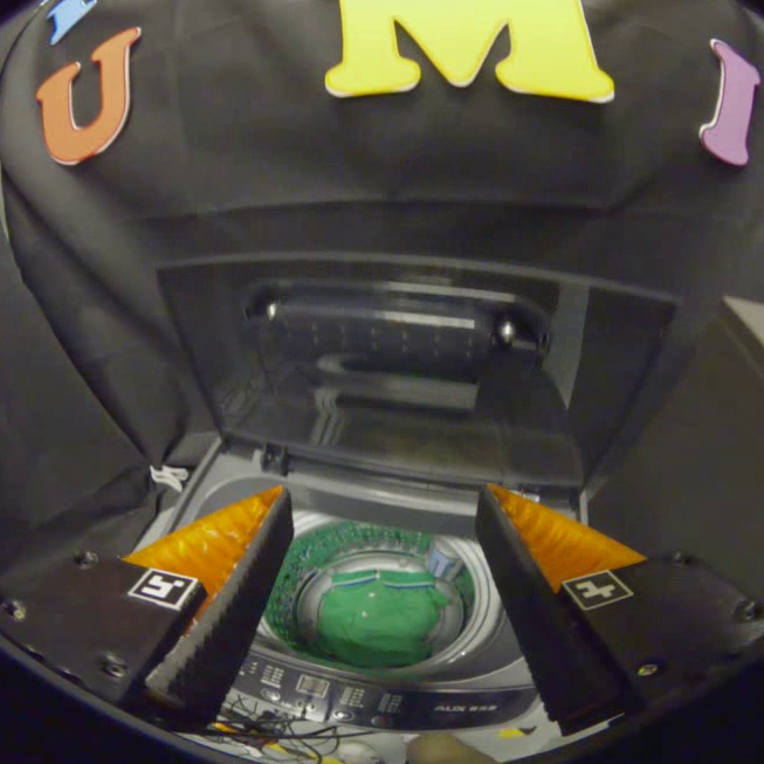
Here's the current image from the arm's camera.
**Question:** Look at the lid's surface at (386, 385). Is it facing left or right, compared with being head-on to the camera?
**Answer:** left

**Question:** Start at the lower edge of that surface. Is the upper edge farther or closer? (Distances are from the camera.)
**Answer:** closer

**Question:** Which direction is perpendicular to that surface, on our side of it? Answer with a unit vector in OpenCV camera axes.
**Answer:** x=-0.22, y=0.63, z=-0.74

